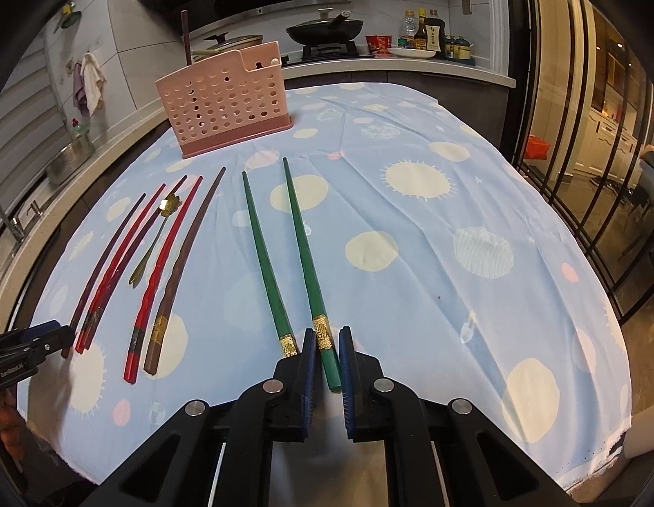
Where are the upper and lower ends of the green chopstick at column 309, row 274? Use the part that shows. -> column 284, row 157 and column 337, row 391
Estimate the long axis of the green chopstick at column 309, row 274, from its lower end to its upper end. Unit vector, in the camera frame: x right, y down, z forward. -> x=-0.21, y=-0.69, z=0.70
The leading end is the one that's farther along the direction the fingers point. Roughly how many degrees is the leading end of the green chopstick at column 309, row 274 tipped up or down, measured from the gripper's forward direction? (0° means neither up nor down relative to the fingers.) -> Up by 35°.
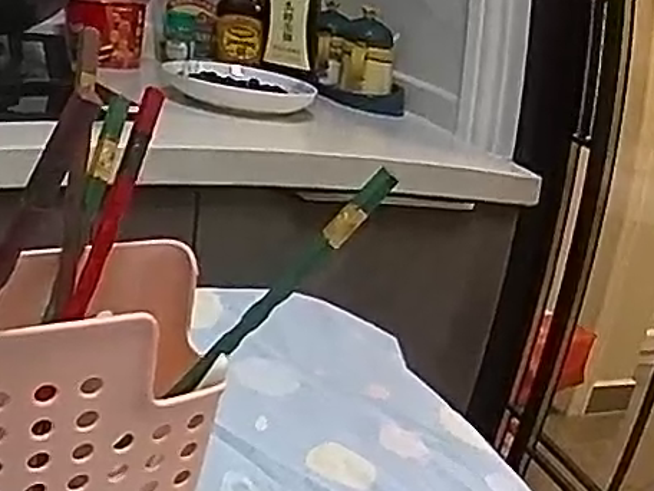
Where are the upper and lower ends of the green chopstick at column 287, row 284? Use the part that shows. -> column 393, row 173 and column 177, row 392
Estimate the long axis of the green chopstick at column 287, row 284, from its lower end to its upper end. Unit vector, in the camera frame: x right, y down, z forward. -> x=0.71, y=-0.69, z=-0.10
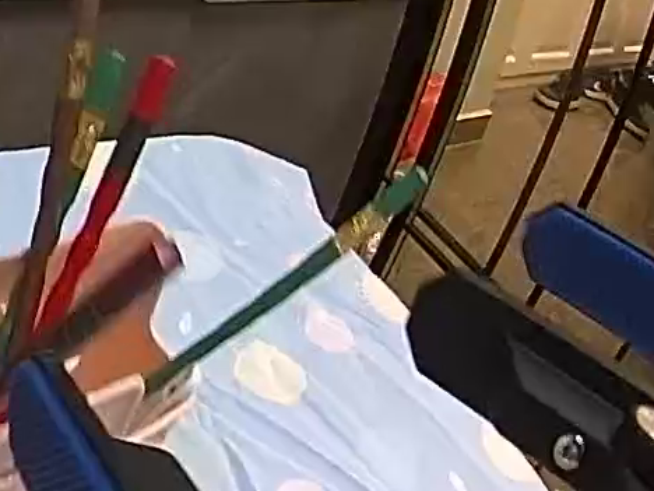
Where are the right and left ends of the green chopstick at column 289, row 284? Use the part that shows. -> column 425, row 171 and column 143, row 388
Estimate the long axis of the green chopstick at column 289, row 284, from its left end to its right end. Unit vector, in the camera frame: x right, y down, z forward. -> x=0.80, y=-0.58, z=-0.17
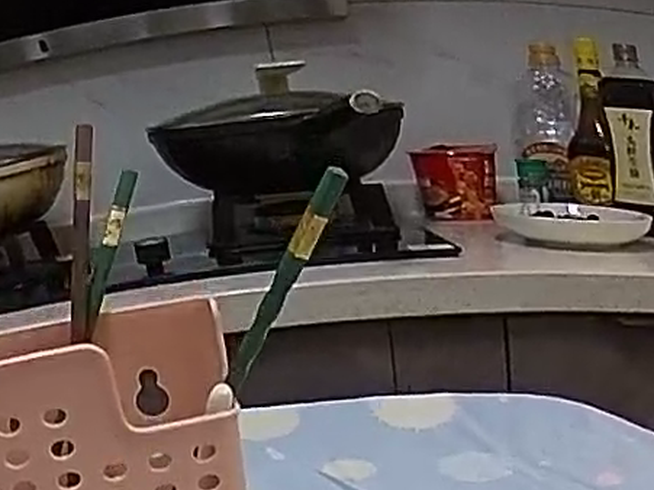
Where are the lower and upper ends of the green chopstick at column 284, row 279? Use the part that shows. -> column 229, row 391 and column 340, row 168
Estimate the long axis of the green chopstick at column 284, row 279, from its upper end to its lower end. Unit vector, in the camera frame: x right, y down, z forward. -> x=-0.44, y=0.85, z=0.29
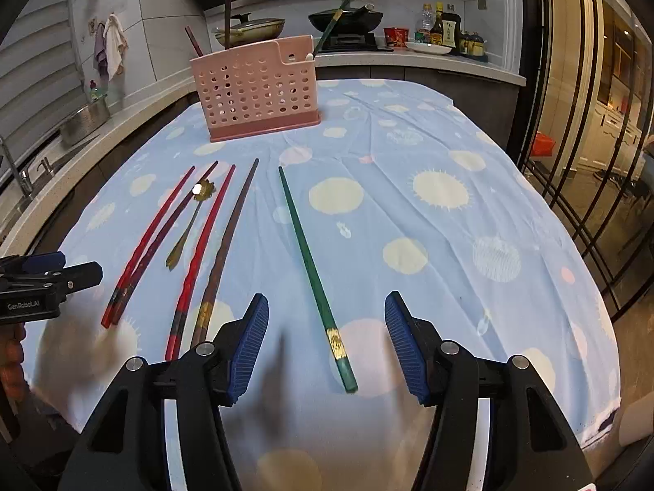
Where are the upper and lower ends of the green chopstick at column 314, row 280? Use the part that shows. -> column 279, row 166 and column 353, row 392
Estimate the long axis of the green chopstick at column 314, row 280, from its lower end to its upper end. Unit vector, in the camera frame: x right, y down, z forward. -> x=-0.28, y=-0.70, z=0.65
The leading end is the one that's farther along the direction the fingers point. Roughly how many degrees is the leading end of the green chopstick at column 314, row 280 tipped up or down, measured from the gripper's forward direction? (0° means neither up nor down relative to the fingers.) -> Up by 30°.
